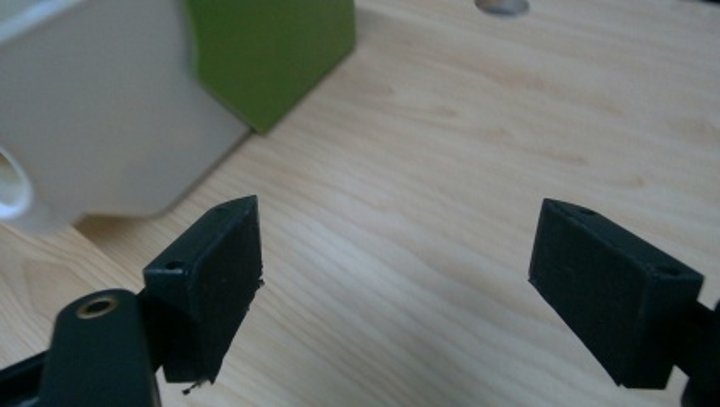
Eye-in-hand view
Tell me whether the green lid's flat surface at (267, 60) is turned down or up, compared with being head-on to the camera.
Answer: down
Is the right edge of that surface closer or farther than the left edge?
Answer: farther
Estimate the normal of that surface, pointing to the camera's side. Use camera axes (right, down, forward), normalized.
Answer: x=0.84, y=0.42, z=-0.34
